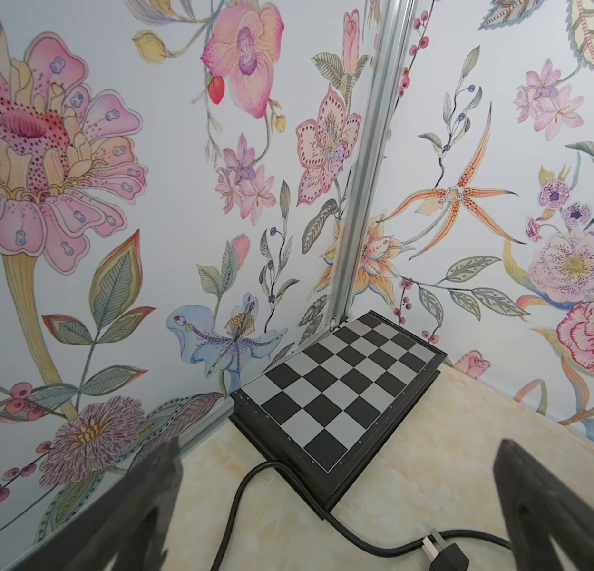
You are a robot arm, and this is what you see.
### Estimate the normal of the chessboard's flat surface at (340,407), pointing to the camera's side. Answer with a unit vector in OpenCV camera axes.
x=0.14, y=-0.88, z=-0.46

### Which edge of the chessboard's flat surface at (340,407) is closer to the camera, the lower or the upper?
The lower edge.

